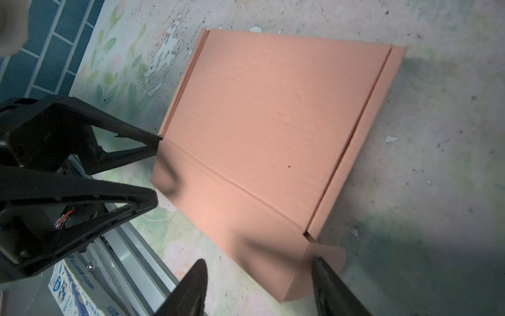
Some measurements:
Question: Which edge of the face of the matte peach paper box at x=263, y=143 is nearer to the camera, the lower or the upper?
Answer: the lower edge

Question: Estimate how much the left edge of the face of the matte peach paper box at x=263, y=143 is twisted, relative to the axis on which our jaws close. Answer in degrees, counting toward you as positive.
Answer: -27

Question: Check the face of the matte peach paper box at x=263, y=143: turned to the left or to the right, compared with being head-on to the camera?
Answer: to the left

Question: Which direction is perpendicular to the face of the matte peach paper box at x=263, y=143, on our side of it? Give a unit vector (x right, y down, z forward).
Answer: x=-0.47, y=-0.21, z=-0.86

